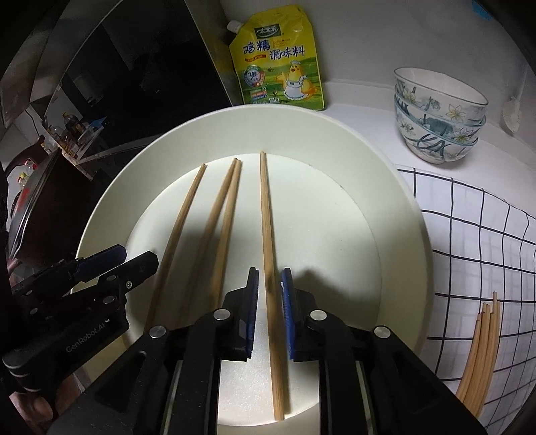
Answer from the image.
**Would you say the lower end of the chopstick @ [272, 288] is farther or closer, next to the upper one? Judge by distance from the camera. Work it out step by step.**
Ends: lower [283, 421]; upper [262, 151]
Axis, upper to lower (right, down, forward): x=0.07, y=0.85, z=-0.52
Result: Closer

